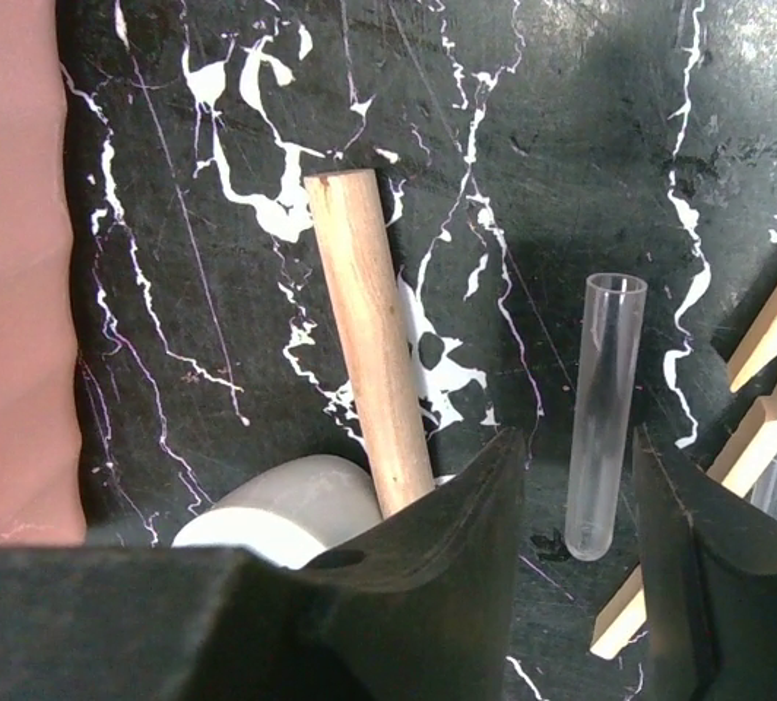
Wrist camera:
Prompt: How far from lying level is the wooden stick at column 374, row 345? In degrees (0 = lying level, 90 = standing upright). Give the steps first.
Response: Ends: upper column 339, row 172; lower column 408, row 511
Axis, lower to upper (right, down, forward): [-0.17, -0.92, -0.35]
Up: [-0.36, 0.39, -0.85]
Result: 0 degrees

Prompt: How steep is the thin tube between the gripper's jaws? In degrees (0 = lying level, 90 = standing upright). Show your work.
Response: Ends: lower column 586, row 560; upper column 615, row 273
Axis, upper to lower (right, down, forward): [0.06, 0.90, 0.43]
Up: [-0.36, 0.39, -0.85]
Result: 2 degrees

